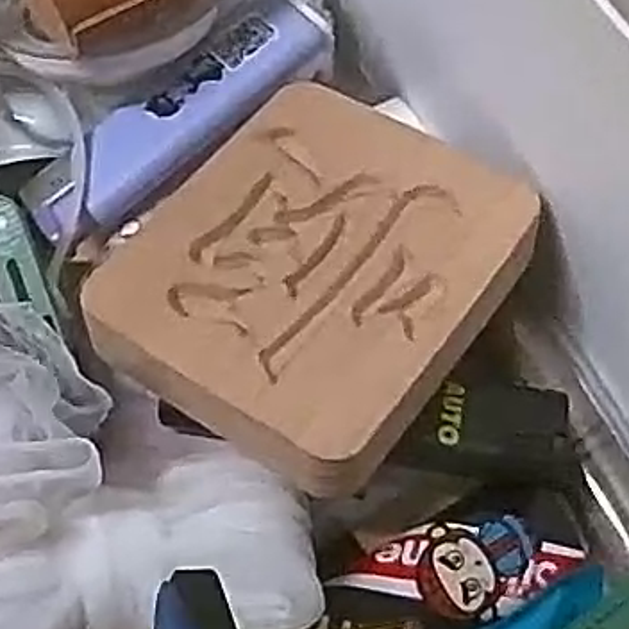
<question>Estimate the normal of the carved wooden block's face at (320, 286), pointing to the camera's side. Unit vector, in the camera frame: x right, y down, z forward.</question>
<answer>[-0.02, -0.59, -0.81]</answer>
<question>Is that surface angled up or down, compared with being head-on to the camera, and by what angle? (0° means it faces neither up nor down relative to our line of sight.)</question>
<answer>37 degrees up</answer>
